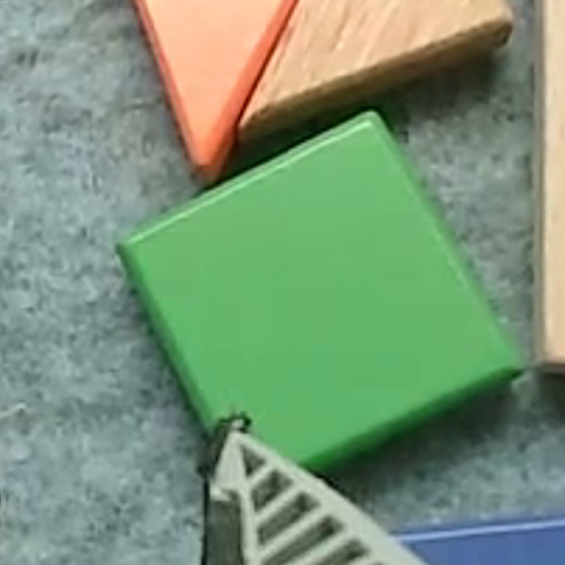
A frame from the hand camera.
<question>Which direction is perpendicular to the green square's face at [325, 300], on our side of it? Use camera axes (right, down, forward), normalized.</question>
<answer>x=-0.04, y=-0.23, z=-0.97</answer>
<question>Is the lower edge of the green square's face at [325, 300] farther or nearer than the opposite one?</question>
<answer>Nearer</answer>
